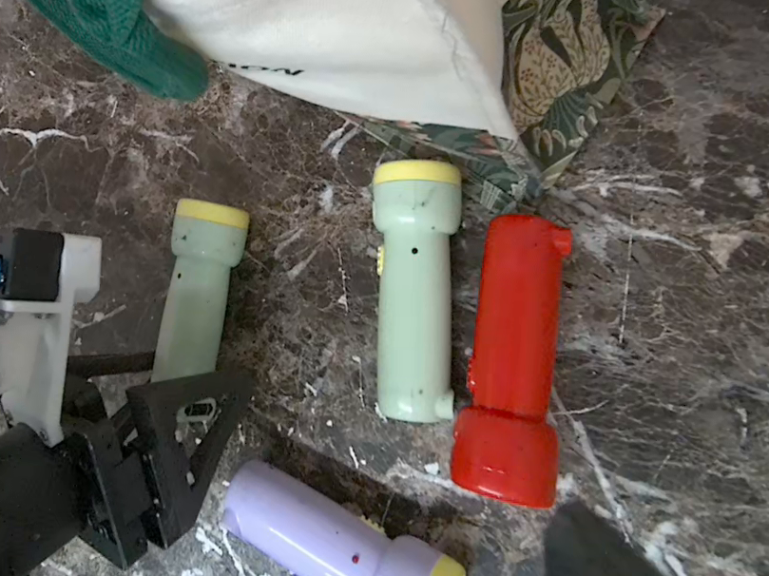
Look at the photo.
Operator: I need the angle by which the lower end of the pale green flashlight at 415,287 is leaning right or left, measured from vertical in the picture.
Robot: Left by 2°
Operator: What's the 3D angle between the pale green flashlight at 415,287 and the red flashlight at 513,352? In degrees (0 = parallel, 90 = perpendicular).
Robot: 11°
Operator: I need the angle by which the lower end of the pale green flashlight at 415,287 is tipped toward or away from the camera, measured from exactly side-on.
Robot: 0°
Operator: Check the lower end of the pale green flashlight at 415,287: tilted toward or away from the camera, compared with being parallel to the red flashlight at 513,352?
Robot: Away from the camera
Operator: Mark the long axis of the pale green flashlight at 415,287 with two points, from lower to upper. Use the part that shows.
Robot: 412,422 and 419,160
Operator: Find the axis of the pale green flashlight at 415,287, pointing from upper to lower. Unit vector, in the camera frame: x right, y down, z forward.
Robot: x=-0.05, y=1.00, z=0.00
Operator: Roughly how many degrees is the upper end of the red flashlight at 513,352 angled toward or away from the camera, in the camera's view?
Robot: Away from the camera by 6°
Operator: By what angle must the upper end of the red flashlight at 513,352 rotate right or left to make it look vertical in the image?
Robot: Turn it left by 4°
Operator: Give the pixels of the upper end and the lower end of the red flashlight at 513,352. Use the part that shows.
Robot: 524,215 and 502,500
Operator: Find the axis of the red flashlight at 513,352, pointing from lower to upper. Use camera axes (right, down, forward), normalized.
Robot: x=0.15, y=-0.98, z=0.15
